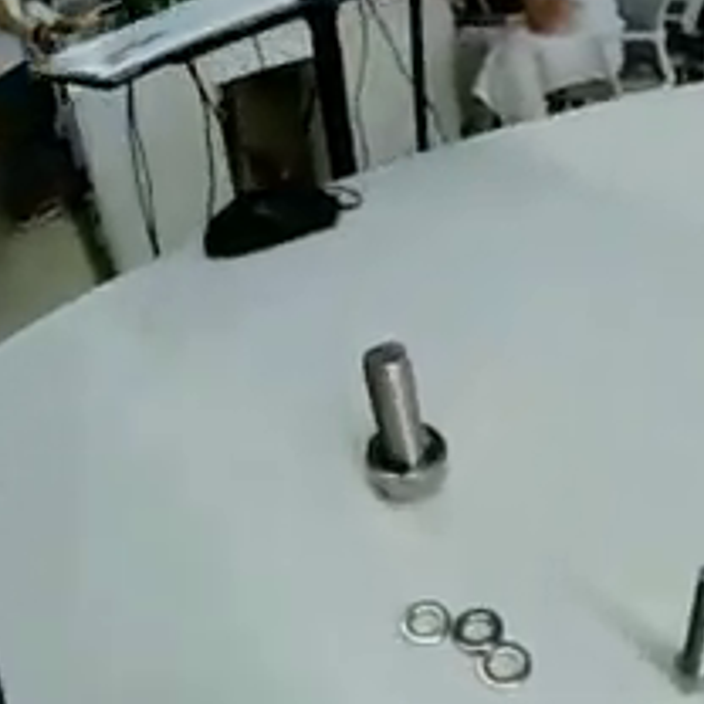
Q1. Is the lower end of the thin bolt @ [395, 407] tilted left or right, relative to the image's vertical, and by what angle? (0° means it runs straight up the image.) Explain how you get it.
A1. Ends: lower [410, 469]; upper [381, 344]
Result: right by 13°

